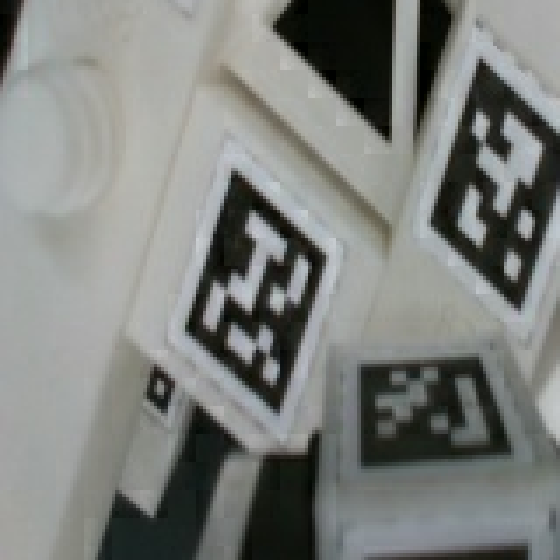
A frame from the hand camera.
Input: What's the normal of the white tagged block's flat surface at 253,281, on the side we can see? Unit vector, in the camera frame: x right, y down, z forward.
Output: x=-0.20, y=0.22, z=-0.96
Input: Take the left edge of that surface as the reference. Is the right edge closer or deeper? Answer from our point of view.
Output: Closer
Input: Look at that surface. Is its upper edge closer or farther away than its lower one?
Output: Closer
